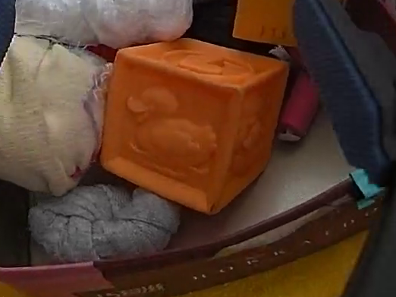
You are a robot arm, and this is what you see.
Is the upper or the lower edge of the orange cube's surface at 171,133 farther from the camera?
the lower edge
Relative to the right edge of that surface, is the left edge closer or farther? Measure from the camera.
farther
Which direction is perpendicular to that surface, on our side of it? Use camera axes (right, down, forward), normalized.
(-0.43, 0.31, -0.85)
